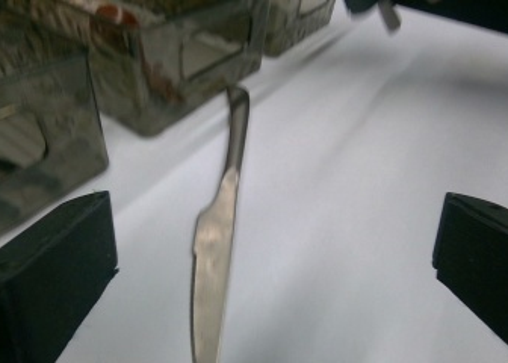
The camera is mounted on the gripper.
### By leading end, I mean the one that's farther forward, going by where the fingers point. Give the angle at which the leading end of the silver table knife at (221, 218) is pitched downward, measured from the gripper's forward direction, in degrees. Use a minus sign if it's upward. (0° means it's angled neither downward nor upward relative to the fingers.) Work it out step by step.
Ends: upper (246, 86); lower (193, 362)
Axis, lower to upper (right, down, forward): x=0.09, y=-0.73, z=0.68
Fingers: x=-0.03, y=-0.30, z=0.95
Result: -30

